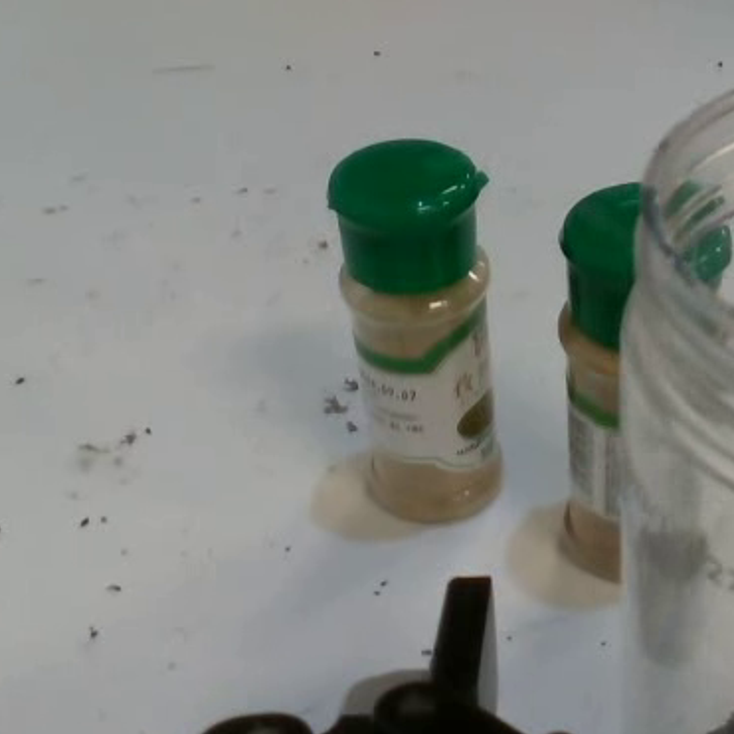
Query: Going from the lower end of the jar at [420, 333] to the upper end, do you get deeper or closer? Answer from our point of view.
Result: Closer.
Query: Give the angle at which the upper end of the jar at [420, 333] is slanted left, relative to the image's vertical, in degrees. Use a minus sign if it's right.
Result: 7
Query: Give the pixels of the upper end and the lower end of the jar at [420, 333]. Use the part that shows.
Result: [395, 141] and [443, 521]
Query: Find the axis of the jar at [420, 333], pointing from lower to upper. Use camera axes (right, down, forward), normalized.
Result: [-0.13, -0.79, -0.59]
